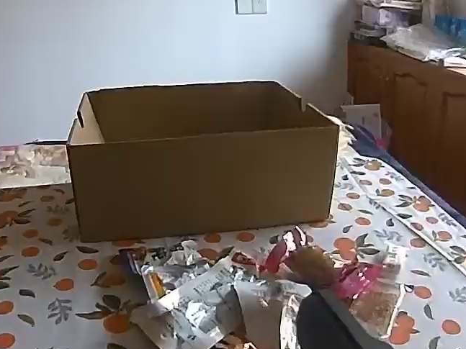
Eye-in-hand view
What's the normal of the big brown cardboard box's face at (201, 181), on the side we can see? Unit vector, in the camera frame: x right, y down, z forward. (0.23, 0.45, -0.86)
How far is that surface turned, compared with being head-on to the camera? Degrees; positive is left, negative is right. -11
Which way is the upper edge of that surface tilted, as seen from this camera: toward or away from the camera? Toward the camera.
